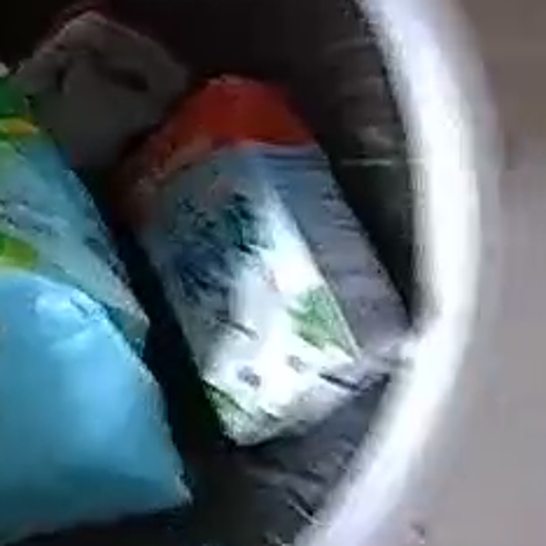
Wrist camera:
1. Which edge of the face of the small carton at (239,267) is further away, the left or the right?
Left.
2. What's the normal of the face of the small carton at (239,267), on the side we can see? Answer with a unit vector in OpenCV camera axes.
(-0.56, 0.02, -0.83)
